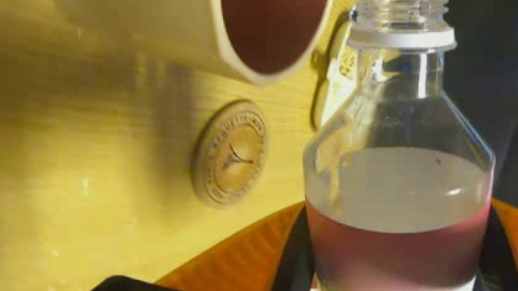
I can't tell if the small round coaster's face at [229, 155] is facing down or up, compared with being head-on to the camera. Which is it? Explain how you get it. Normal (right, down, forward): [0.80, 0.14, -0.58]
Result: Down.
